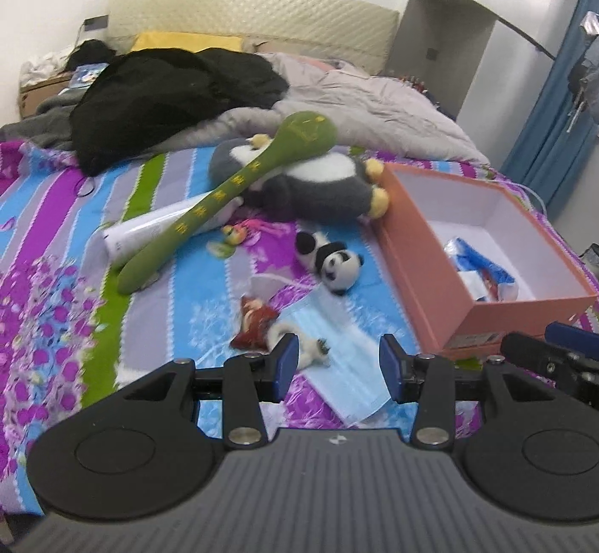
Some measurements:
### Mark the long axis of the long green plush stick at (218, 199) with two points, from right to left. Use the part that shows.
(330, 119) and (118, 291)

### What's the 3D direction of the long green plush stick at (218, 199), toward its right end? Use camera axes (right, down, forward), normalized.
[0.65, -0.68, 0.33]

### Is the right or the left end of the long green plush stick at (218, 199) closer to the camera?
Left

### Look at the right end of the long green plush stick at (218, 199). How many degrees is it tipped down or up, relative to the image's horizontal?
Up by 39 degrees

